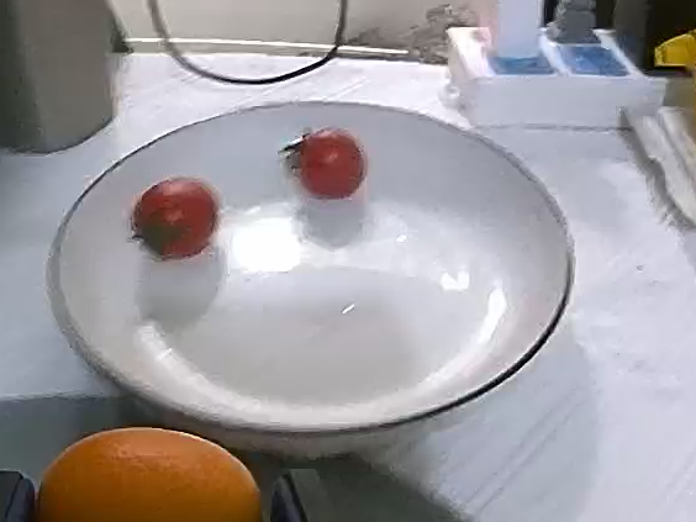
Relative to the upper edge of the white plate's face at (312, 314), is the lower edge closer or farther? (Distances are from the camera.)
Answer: closer
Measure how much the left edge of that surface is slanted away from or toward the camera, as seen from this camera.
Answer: 2° away from the camera
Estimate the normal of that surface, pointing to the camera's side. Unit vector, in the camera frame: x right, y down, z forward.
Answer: x=0.00, y=-0.77, z=-0.64
